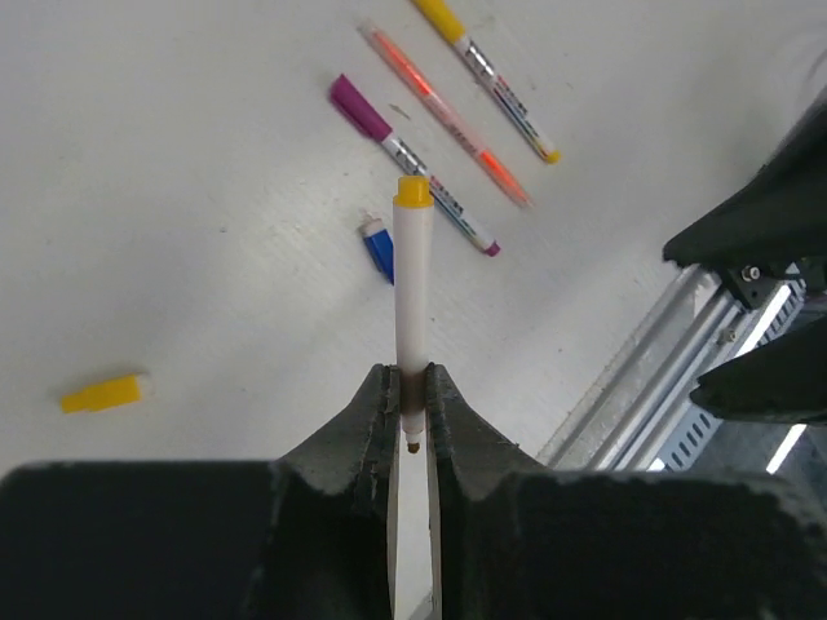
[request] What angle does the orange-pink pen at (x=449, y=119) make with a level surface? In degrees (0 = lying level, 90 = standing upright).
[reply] 0 deg
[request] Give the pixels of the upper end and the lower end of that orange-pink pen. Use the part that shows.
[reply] (x=363, y=23) and (x=528, y=206)
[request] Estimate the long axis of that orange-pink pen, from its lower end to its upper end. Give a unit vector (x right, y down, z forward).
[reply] x=-0.70, y=-0.64, z=-0.31
